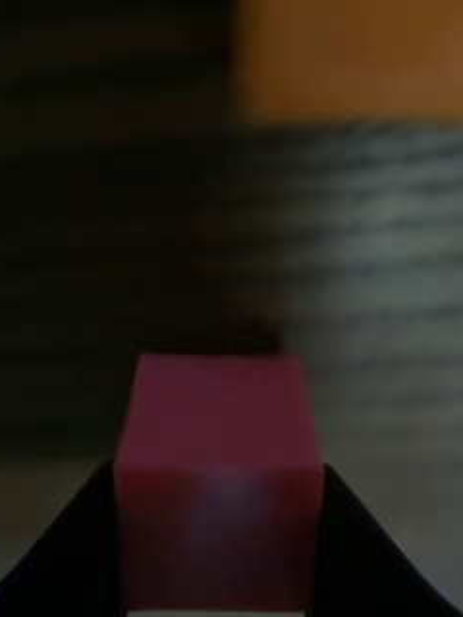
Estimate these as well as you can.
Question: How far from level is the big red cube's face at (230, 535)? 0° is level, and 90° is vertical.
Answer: 8 degrees

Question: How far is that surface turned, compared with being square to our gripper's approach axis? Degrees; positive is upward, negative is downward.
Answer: 11

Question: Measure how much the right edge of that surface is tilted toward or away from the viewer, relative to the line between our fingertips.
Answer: Away by 5 degrees

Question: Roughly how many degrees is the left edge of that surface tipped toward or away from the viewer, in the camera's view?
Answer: Toward by 4 degrees

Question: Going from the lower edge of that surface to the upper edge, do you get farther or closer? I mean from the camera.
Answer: Closer

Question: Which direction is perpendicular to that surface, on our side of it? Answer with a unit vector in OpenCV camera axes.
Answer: (0.06, 0.33, -0.94)

